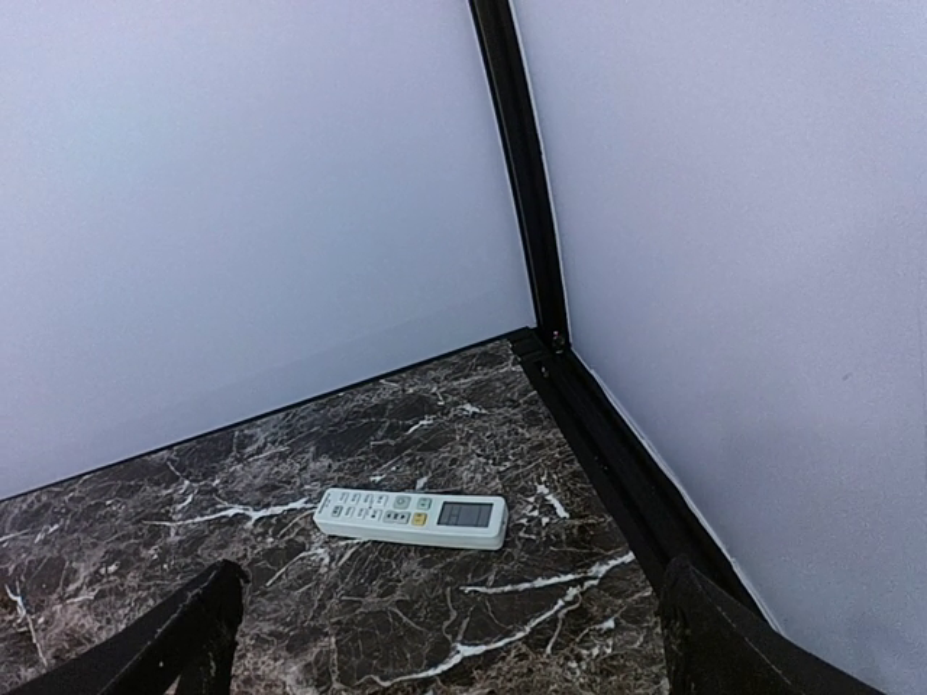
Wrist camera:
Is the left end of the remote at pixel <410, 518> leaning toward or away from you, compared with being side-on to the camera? away from me
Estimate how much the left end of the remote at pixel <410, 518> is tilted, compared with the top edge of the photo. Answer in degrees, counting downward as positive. -5
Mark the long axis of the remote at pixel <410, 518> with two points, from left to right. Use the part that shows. <314, 508> and <506, 525>
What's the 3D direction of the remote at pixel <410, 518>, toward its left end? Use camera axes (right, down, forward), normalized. (-0.96, 0.05, 0.29)
